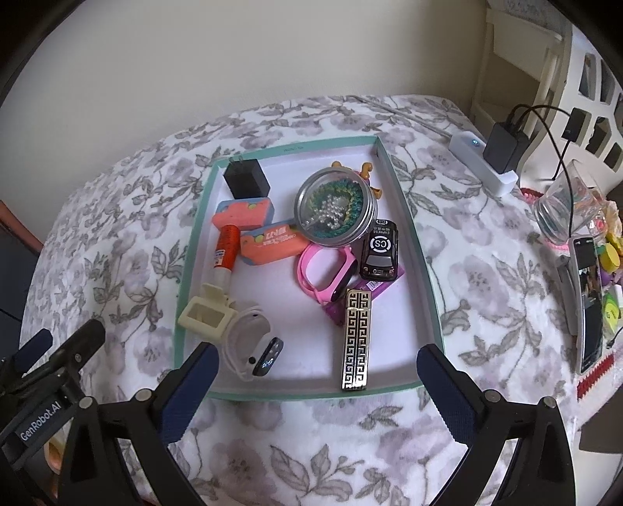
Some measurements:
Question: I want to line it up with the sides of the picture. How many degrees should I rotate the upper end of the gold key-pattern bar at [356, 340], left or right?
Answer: Turn it 2 deg left

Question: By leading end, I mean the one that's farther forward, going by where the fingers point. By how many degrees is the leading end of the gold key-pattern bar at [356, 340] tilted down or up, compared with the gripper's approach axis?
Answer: 61 deg up

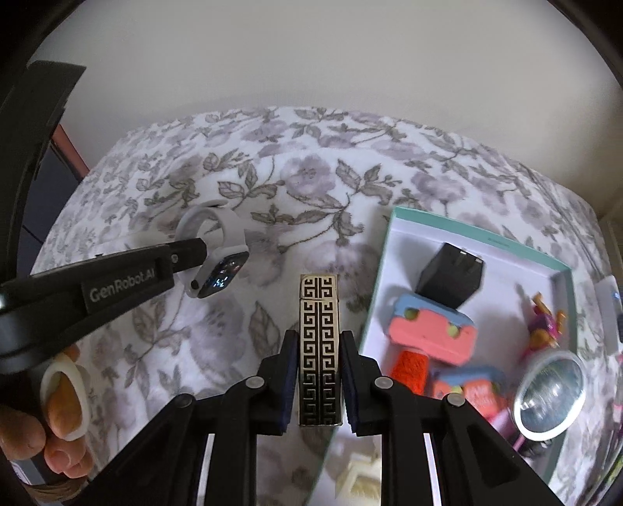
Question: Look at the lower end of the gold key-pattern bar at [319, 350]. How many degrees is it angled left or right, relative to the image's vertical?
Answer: 0 deg

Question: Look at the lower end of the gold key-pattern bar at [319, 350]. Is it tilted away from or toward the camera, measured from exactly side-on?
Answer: Toward

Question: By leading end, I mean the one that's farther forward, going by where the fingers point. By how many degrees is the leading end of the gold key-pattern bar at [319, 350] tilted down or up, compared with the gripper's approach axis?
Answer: 46 deg up

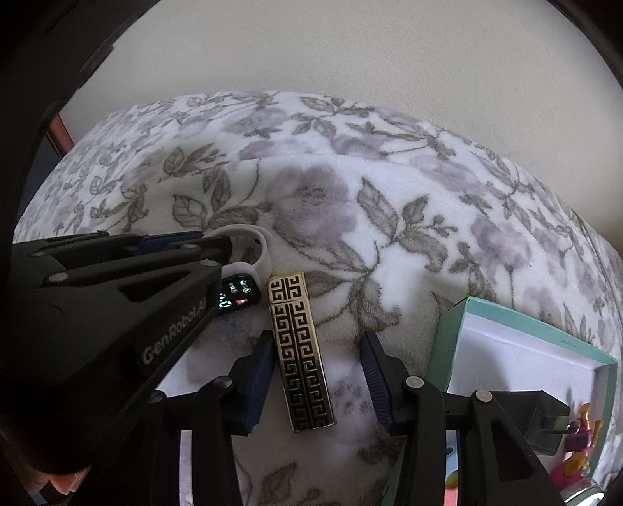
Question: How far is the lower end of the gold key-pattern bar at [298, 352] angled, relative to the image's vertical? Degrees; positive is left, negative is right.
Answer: -10

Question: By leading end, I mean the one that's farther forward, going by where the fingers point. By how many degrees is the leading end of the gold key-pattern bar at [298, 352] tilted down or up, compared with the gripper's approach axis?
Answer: 50 deg up

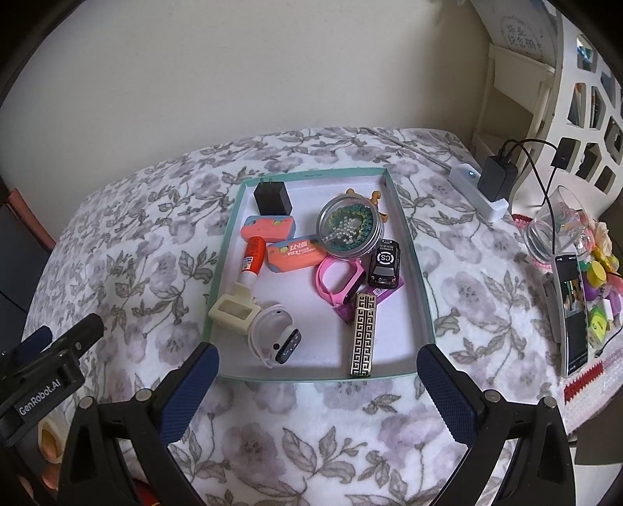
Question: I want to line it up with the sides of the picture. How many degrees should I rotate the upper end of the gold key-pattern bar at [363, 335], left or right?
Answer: Turn it 5 deg left

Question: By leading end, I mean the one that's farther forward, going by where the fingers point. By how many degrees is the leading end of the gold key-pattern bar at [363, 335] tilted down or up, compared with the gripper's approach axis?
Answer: 55 deg up

